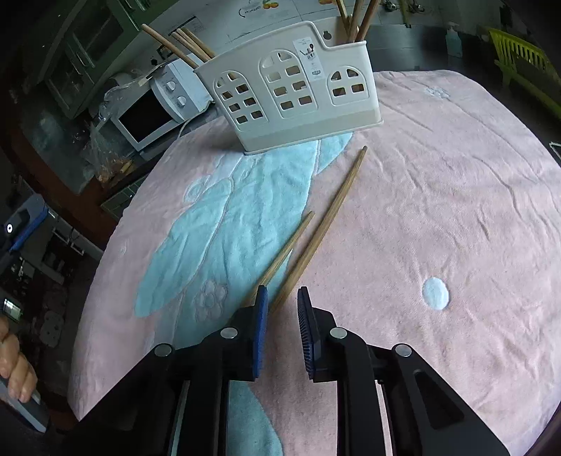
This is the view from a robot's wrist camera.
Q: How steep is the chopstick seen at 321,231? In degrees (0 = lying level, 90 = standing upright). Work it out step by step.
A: Ends: lower 271,314; upper 366,146
Axis, upper to lower (right, down, forward): x=-0.52, y=0.78, z=-0.34
Up: x=-0.37, y=-0.57, z=-0.73
Result: 0°
